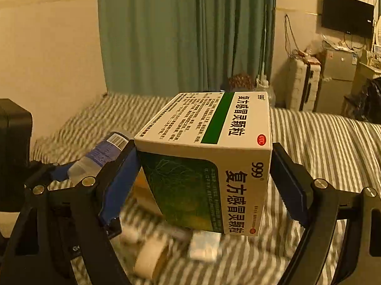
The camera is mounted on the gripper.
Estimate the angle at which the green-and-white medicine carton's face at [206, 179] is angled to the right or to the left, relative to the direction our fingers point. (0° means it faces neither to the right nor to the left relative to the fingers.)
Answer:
15° left
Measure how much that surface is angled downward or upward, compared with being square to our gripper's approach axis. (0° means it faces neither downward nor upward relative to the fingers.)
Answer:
5° down
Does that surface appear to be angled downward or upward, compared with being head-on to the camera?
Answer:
down
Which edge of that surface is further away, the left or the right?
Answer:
left
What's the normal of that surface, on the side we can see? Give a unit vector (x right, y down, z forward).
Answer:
[-0.31, 0.55, -0.78]
